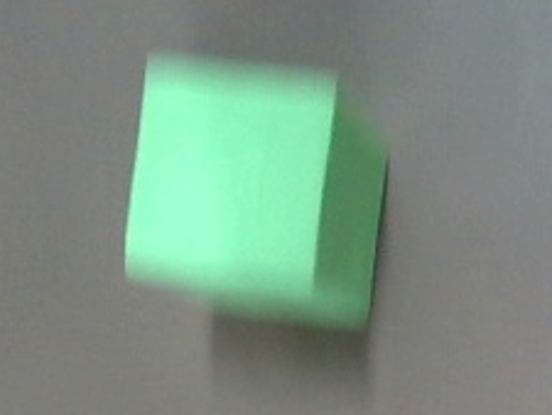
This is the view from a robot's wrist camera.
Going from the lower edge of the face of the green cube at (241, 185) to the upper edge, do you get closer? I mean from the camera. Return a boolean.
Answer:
false
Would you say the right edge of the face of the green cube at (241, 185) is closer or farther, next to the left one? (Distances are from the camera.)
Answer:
closer
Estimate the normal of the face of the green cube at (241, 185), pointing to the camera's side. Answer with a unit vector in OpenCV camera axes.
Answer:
(-0.38, -0.25, -0.89)
